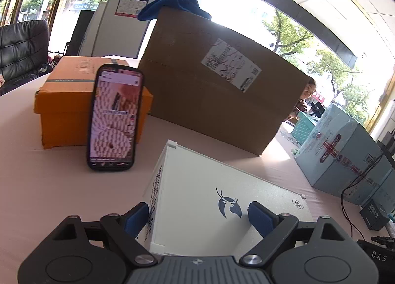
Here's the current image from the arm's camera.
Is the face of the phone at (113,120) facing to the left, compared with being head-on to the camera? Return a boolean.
false
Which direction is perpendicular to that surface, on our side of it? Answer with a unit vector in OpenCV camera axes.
(0.59, 0.16, -0.79)
